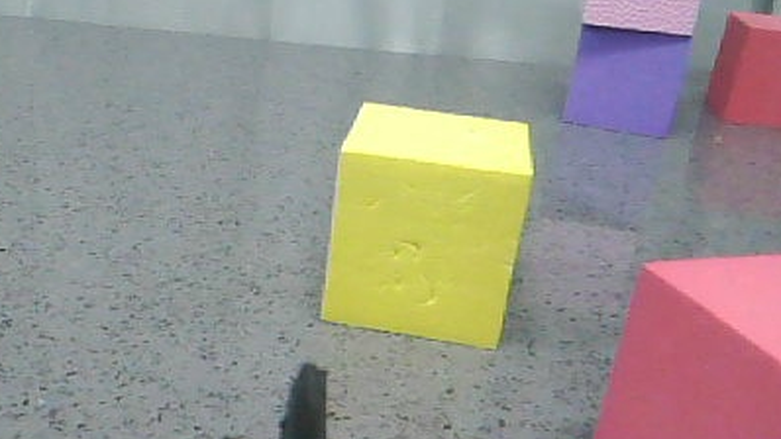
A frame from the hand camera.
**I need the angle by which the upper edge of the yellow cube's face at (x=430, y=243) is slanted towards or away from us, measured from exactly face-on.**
22° towards

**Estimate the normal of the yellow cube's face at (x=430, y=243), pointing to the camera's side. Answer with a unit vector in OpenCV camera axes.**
x=-0.11, y=0.35, z=-0.93

